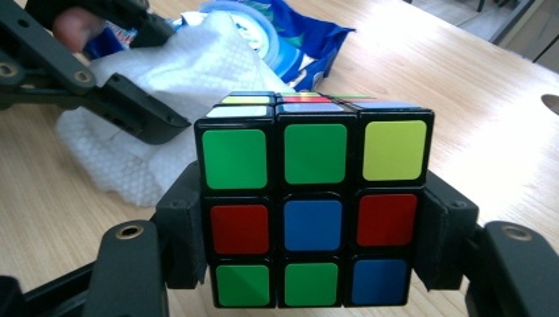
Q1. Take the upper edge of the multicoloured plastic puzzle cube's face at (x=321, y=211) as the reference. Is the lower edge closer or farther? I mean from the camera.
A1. Farther

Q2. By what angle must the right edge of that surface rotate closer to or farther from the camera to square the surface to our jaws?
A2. Turn it 2° closer to the camera

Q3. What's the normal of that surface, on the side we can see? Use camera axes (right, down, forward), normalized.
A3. x=0.04, y=0.27, z=-0.96

